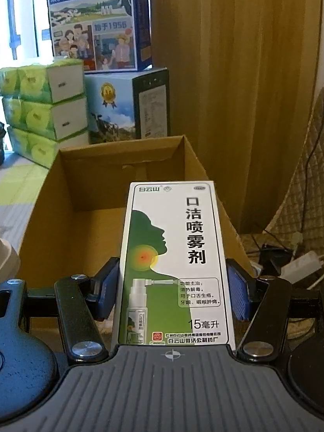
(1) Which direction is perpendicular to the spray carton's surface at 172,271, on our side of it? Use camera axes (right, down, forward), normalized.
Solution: x=-0.04, y=-0.67, z=-0.74
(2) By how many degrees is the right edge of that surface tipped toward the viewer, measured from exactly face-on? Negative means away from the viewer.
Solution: 1
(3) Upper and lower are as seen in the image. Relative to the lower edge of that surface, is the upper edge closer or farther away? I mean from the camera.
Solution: Farther away
